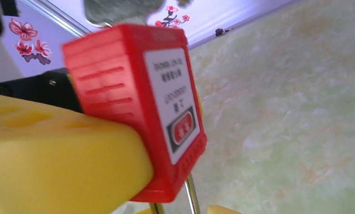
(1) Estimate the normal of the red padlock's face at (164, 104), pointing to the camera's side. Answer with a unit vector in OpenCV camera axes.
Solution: (0.89, -0.14, -0.43)
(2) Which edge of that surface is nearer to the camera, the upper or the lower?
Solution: lower
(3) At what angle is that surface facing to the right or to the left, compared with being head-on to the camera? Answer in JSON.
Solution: {"direction": "right", "degrees": 61}
